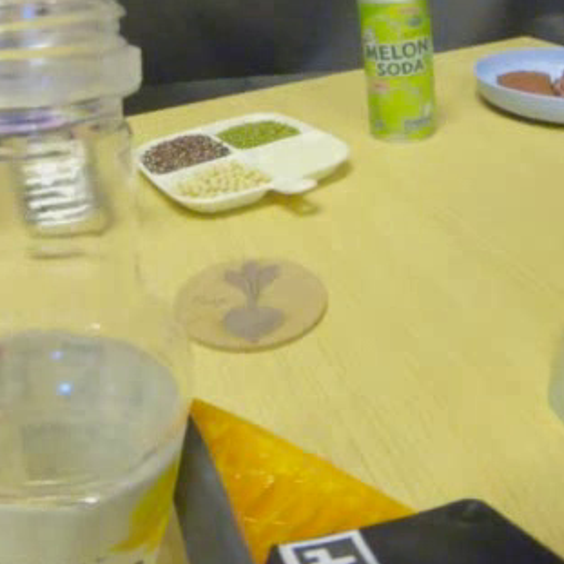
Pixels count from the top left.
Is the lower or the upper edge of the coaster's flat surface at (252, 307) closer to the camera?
Lower.

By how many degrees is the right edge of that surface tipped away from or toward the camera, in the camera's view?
Toward by 5°.

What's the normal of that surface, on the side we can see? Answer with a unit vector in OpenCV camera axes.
[-0.04, -0.77, -0.63]

